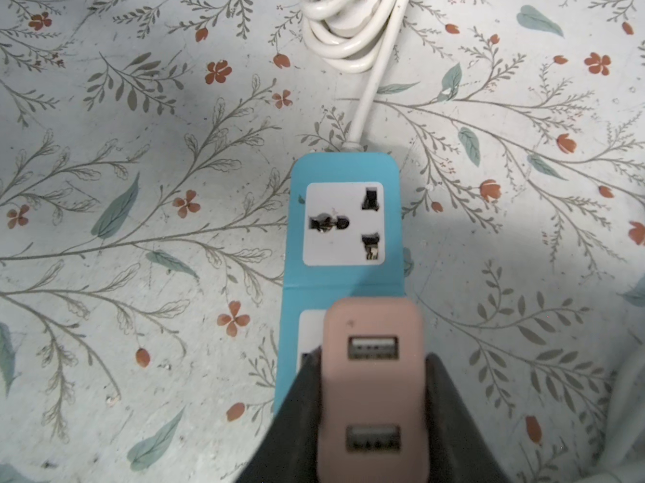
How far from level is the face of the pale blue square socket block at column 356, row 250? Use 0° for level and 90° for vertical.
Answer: 1 degree.
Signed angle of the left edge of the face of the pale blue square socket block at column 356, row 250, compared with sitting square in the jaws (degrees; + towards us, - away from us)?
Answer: 0
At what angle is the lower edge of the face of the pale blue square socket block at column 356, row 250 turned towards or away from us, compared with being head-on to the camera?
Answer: 11 degrees towards us.
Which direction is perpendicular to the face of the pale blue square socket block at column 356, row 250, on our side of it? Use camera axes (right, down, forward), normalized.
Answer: [-0.14, -0.21, -0.97]
